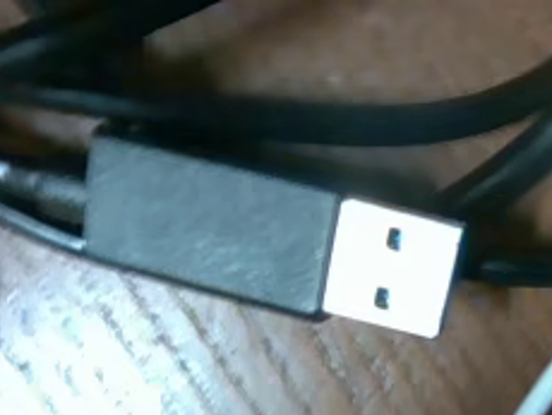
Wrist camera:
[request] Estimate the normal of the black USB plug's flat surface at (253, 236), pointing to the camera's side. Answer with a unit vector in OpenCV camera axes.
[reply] x=-0.32, y=-0.02, z=-0.95
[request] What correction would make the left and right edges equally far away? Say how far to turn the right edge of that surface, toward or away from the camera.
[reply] Turn it 21° away from the camera
